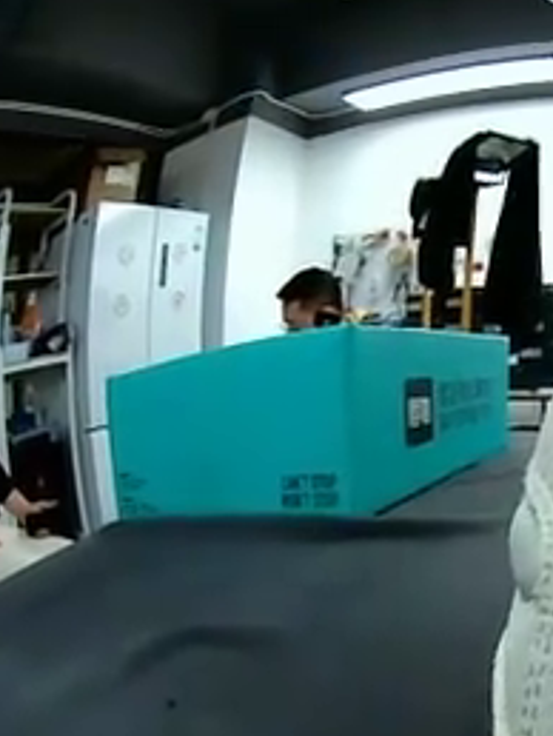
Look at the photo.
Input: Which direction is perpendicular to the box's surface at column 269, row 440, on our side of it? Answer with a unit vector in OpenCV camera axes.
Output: x=-0.63, y=0.03, z=-0.78
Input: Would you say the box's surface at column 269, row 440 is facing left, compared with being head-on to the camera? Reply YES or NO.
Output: YES
